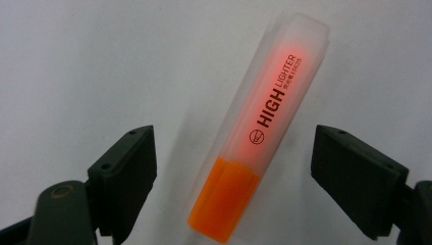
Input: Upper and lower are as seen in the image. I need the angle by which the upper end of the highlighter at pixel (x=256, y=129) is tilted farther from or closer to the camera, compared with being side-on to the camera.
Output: 3 degrees farther
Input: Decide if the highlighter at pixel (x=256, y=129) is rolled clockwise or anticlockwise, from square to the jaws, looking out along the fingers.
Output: Clockwise
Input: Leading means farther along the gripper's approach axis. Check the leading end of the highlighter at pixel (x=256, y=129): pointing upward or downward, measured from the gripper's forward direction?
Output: Up
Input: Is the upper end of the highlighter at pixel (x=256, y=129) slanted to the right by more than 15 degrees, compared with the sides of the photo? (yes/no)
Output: Yes
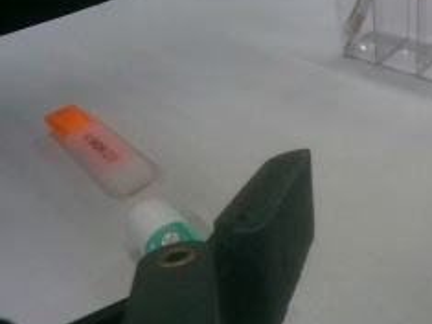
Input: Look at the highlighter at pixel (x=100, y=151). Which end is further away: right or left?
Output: Left
